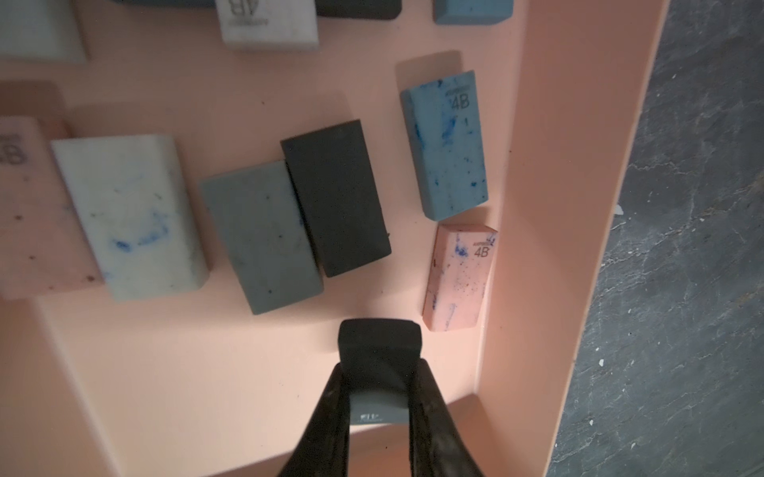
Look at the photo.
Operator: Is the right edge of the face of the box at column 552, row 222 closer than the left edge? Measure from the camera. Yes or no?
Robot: Yes.
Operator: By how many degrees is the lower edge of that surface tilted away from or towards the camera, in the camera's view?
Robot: 9° away.
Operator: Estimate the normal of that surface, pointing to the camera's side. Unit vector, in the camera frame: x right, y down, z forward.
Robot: x=-0.91, y=0.15, z=-0.38
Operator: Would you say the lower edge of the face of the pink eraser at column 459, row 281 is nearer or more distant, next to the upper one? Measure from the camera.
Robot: More distant.
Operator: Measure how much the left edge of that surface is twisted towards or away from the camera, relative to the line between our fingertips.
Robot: 14° towards.
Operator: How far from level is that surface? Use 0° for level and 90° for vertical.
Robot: 2°.
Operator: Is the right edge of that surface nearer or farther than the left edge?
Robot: Farther.
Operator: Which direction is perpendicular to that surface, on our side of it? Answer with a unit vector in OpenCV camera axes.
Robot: x=0.25, y=0.38, z=-0.89
